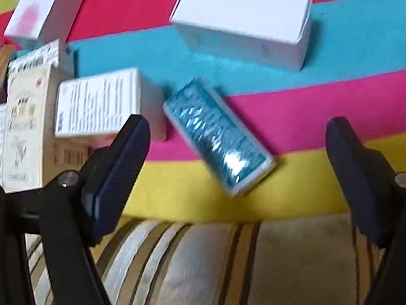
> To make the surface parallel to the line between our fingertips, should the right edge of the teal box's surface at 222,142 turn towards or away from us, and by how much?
turn it away from us by 13°
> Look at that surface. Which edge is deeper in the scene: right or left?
left
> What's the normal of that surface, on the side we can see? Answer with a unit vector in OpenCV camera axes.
[-0.33, -0.08, -0.94]
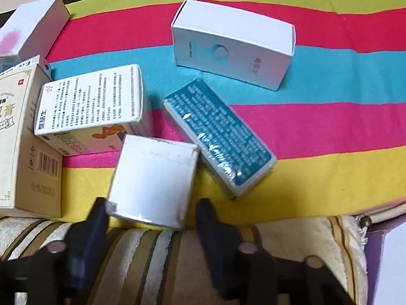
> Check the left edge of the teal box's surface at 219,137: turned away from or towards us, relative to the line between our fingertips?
away
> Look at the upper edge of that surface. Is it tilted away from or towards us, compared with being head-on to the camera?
away
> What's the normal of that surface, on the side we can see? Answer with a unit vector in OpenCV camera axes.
[0.02, -0.28, -0.96]
